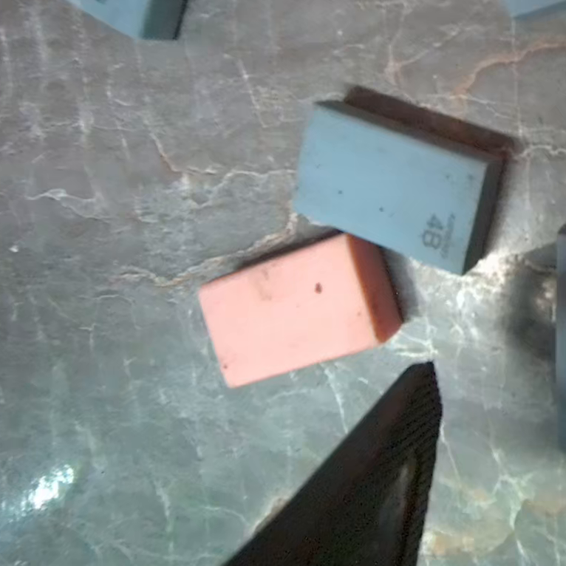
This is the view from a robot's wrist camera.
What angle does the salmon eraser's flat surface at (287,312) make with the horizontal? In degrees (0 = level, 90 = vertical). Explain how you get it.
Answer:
Normal (right, down, forward): x=-0.67, y=0.28, z=-0.69
Up: x=-0.67, y=0.29, z=-0.69
Result: 0 degrees
